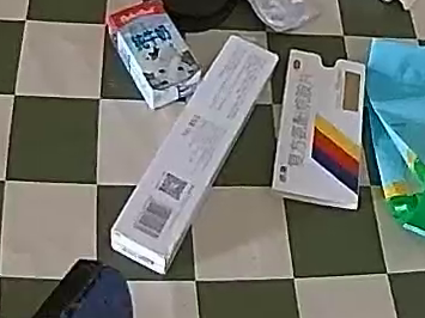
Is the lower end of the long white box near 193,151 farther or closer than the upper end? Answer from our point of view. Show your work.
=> Ends: lower 131,260; upper 257,43
Axis, upper to lower (right, down, forward): (-0.44, 0.76, -0.48)
Result: closer
